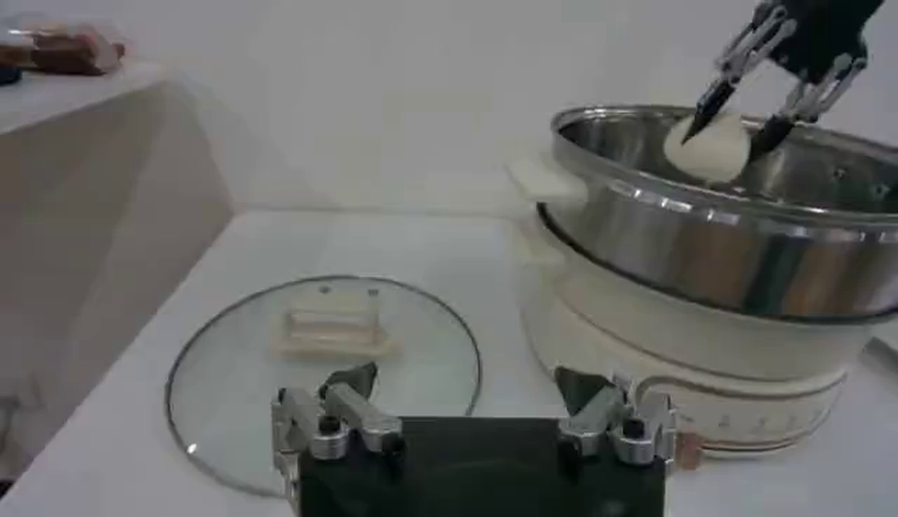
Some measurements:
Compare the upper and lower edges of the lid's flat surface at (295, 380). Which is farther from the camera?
The upper edge
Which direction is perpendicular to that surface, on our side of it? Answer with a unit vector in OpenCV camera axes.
[0.07, -0.85, -0.52]
